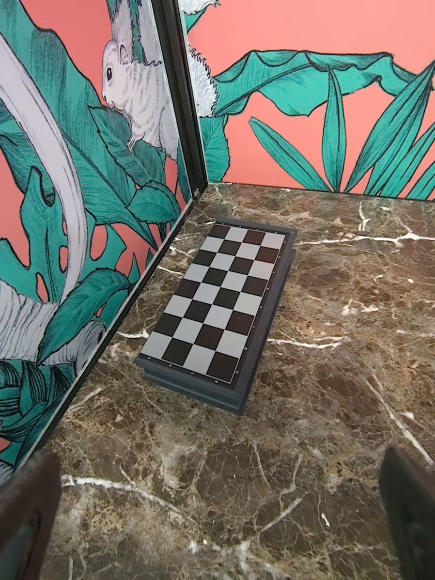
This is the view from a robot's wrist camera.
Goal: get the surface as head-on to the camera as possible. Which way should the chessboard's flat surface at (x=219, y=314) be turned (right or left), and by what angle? Turn it 9 degrees right
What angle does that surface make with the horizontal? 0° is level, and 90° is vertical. 0 degrees
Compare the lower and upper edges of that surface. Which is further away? Upper
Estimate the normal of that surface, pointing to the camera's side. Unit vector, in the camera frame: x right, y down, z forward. (-0.13, -0.65, -0.75)
